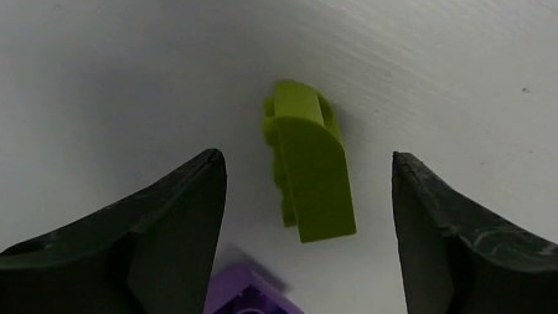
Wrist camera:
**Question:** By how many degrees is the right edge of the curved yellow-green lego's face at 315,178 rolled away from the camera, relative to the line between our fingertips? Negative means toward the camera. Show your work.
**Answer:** Normal (right, down, forward): (0.01, 0.47, -0.88)
Line between the fingertips: (0.99, 0.01, -0.10)
Result: 6

